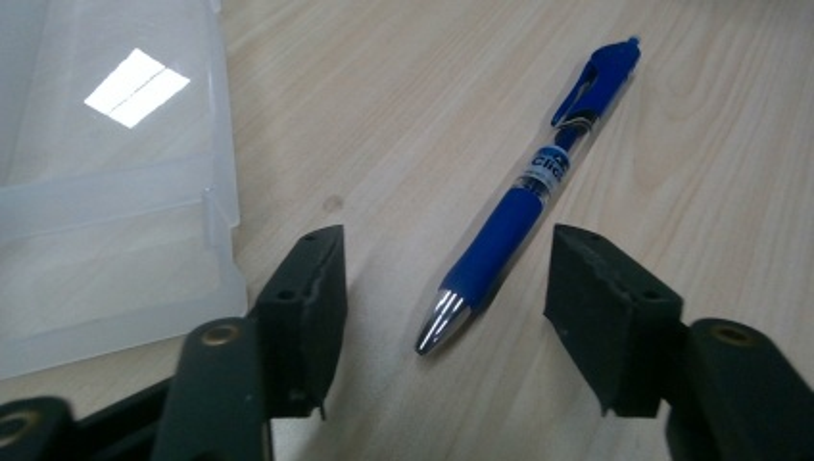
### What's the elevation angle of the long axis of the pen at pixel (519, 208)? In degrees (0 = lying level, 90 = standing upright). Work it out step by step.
Ends: upper (632, 36); lower (422, 356)
Axis, lower to upper (right, down, forward): (0.57, -0.71, 0.43)
Up: (0.04, -0.50, -0.87)
Result: 0°.

